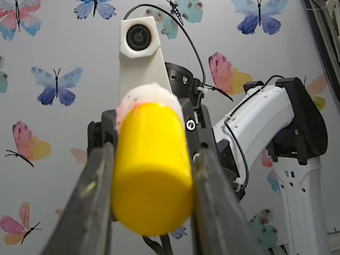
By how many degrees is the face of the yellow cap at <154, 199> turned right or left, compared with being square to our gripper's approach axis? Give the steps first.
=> Normal (right, down, forward): (0.11, 0.49, -0.87)
Fingers: (-0.06, -0.76, 0.65)
Result: 3° right.
